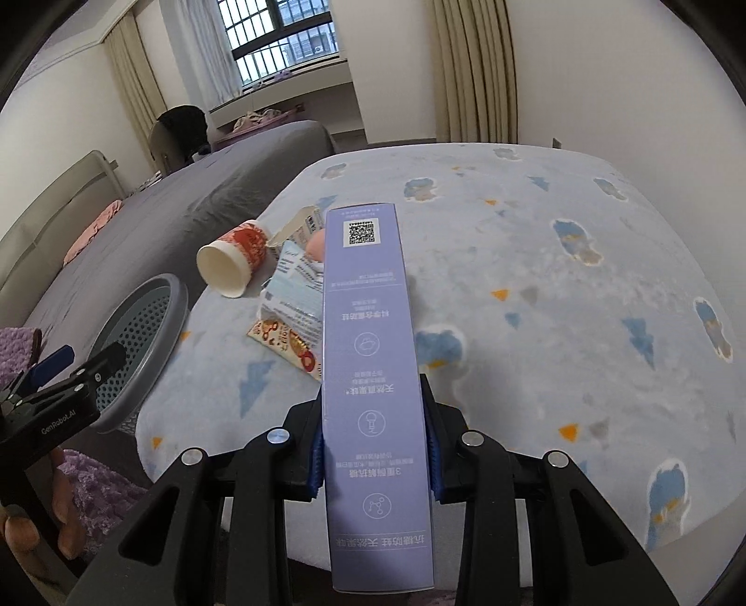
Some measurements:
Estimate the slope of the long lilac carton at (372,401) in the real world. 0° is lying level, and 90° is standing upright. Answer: 13°
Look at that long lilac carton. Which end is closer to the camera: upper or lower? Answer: The lower end
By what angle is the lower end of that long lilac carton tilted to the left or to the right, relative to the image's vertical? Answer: To the right by 4°
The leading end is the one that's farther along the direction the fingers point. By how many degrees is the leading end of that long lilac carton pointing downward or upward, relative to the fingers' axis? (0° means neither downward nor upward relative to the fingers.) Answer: Upward by 49°
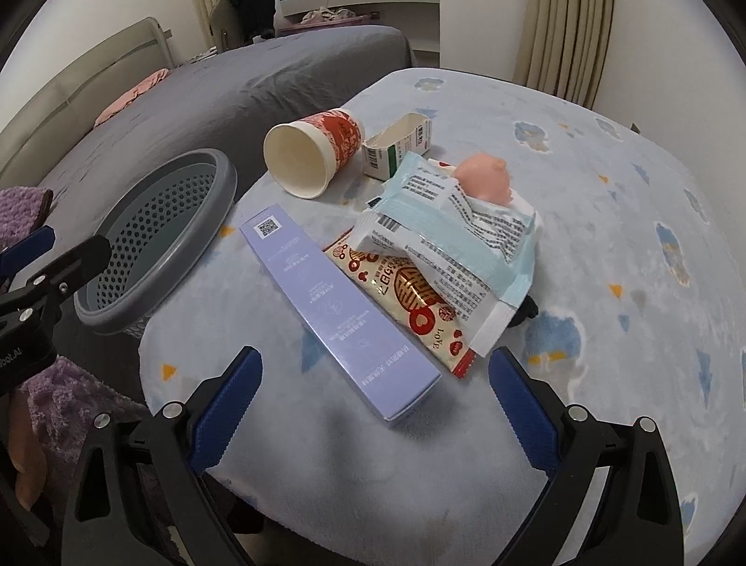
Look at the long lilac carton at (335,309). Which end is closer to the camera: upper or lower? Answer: The lower end
